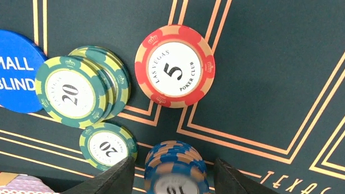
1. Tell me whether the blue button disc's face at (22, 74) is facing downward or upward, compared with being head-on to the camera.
Down
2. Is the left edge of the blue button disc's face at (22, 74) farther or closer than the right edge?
Farther
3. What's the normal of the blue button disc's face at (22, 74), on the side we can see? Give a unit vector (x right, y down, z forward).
[-0.12, 0.32, -0.94]
